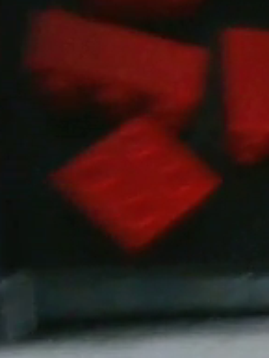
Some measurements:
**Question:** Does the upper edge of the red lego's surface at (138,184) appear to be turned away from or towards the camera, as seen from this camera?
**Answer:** Away.

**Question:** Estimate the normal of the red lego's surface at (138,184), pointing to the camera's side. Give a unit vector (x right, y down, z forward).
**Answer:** (0.08, -0.26, -0.96)

